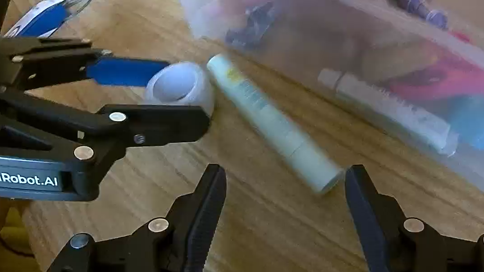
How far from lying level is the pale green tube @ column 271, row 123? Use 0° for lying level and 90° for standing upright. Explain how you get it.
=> Ends: upper column 210, row 59; lower column 333, row 185
Axis, lower to upper (right, down, forward): (-0.55, -0.65, 0.52)
Up: (-0.20, -0.51, -0.84)
Result: 0 deg
